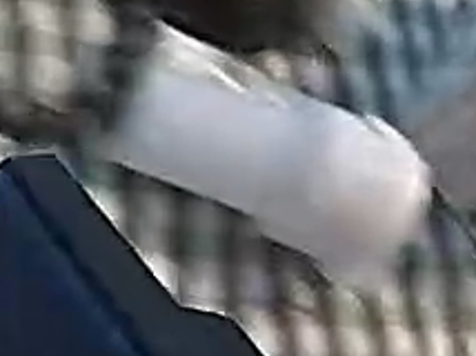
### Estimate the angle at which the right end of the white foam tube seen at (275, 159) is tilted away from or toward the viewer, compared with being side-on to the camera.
5 degrees away

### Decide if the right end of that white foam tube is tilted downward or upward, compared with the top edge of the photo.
Down

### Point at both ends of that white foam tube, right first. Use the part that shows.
(415, 234) and (132, 84)

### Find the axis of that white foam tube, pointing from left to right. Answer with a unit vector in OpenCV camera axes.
x=0.88, y=0.47, z=0.07

